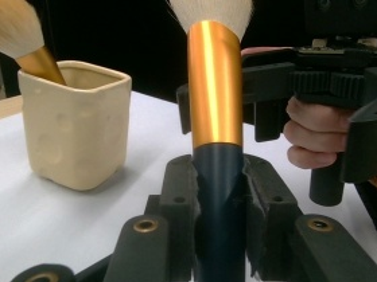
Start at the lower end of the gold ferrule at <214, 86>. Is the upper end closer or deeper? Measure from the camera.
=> Deeper.
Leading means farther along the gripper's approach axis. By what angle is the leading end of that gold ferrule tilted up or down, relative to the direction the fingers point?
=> 60° up.
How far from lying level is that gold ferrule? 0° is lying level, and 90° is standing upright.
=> 45°.
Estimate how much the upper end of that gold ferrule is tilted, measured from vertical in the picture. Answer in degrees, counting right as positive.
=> -1
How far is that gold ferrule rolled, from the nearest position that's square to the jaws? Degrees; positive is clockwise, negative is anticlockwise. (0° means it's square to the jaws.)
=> 0
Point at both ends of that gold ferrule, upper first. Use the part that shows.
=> <213, 20> and <216, 147>
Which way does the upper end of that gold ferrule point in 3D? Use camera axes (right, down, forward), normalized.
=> (0.00, -0.96, 0.29)
